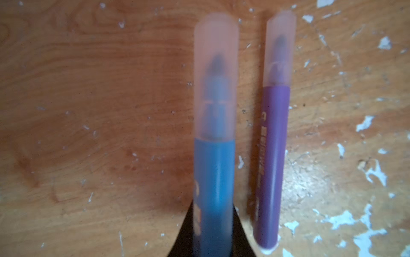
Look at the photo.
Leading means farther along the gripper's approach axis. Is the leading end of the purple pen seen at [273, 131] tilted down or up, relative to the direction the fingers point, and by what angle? Up by 68°.
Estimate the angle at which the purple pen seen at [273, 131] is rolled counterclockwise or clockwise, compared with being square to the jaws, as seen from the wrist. Clockwise by 2°.
